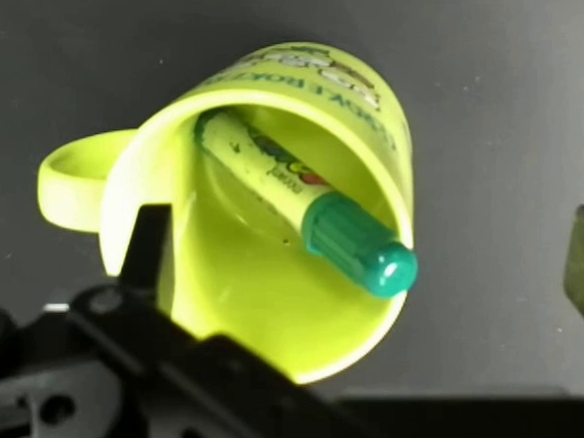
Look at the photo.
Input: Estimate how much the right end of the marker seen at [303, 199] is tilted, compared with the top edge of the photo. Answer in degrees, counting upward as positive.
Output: -40
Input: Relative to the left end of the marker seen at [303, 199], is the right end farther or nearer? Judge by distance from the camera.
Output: nearer
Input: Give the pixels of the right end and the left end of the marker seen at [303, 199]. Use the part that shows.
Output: [408, 287] and [201, 114]
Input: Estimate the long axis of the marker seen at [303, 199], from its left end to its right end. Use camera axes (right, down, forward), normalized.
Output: x=0.47, y=0.43, z=-0.77
